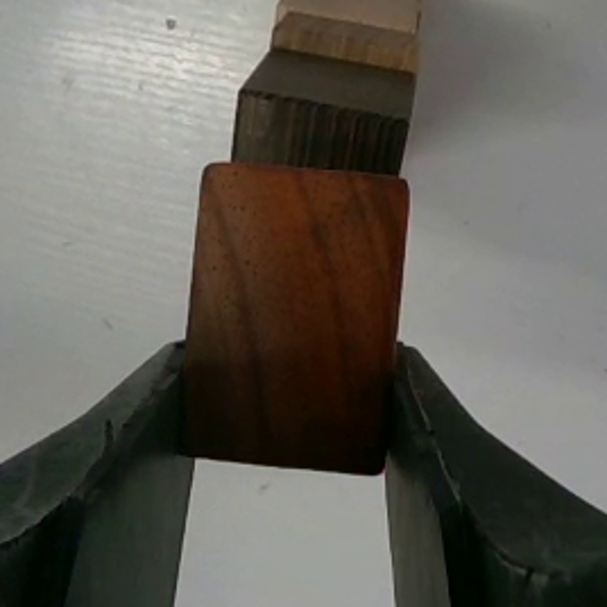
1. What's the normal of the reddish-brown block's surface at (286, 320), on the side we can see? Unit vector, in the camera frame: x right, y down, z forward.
[-0.08, 0.19, -0.98]
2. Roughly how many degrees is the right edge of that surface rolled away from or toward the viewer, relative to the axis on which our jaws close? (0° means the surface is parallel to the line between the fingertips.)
toward by 3 degrees
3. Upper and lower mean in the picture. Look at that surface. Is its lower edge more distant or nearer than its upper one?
more distant
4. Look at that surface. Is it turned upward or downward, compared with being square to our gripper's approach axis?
up
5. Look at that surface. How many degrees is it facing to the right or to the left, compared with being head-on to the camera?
left by 6 degrees
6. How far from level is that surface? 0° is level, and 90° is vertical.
19 degrees
